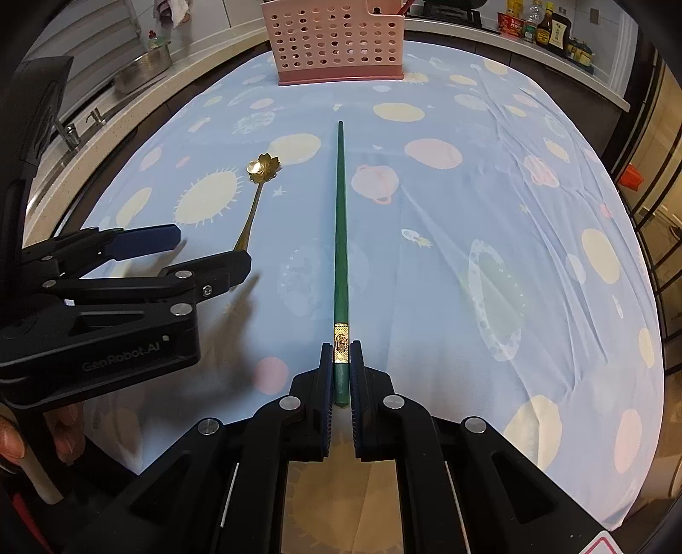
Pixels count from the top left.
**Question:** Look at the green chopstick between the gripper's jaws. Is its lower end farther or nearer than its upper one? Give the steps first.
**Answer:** Ends: lower (341, 406); upper (340, 121)
Axis, upper to lower (right, down, forward): [0.00, 0.87, -0.50]
Result: Nearer.

